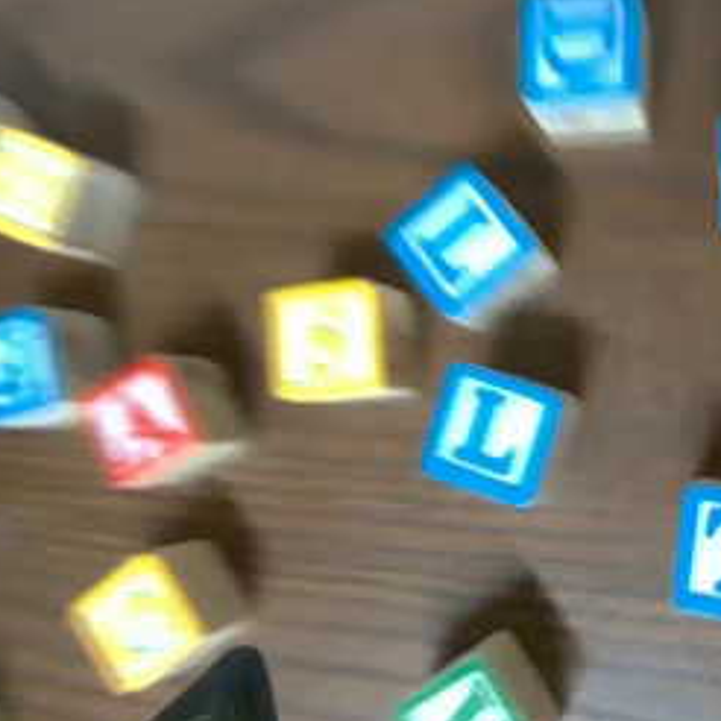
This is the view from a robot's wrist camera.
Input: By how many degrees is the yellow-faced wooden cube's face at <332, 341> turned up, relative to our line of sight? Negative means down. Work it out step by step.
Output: Normal (right, down, forward): x=-0.39, y=-0.04, z=-0.92
Result: 3
